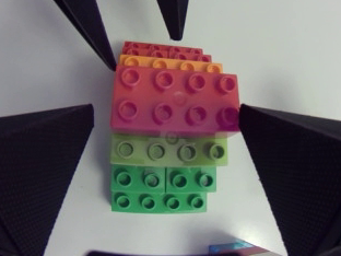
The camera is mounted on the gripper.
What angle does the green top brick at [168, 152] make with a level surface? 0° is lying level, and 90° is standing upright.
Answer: 2 degrees
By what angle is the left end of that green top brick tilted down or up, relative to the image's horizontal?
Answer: up by 1 degree
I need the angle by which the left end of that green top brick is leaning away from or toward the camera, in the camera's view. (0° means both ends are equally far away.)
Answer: toward by 8 degrees
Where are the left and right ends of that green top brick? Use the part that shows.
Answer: [111, 149] and [226, 151]
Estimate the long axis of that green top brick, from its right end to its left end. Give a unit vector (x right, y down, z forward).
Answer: [-0.99, -0.03, -0.13]
